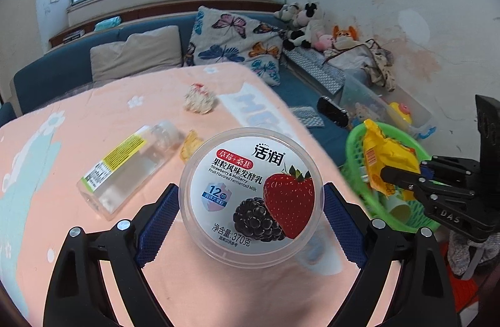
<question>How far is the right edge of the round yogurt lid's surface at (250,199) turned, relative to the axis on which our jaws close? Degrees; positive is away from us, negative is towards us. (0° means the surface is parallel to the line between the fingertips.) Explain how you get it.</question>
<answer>Normal (right, down, forward): (0.06, -0.43, -0.90)
Line between the fingertips: (1.00, 0.00, 0.02)
Result: 3</answer>
